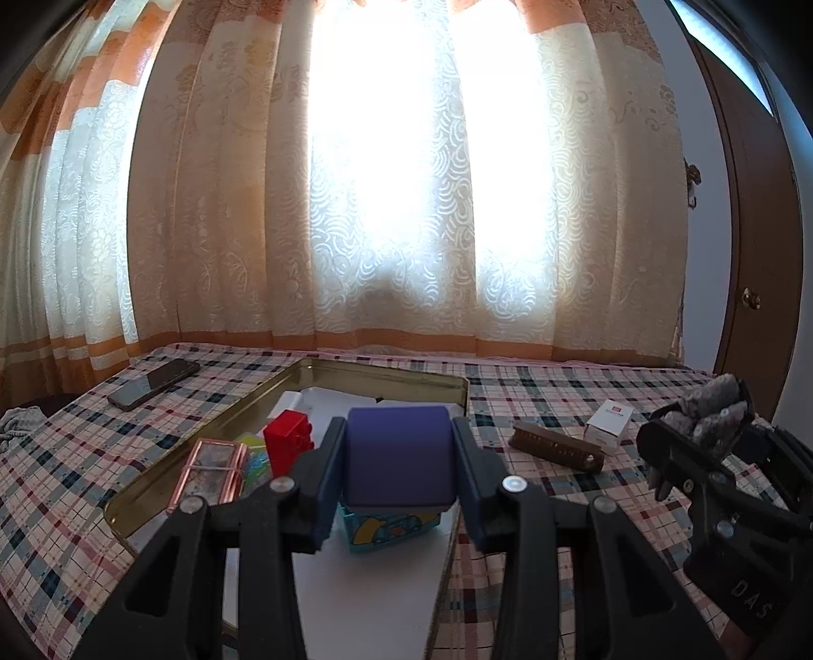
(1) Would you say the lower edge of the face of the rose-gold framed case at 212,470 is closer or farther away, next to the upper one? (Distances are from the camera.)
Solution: Closer.
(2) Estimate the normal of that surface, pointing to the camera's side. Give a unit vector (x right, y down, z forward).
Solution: x=0.16, y=-0.93, z=-0.33
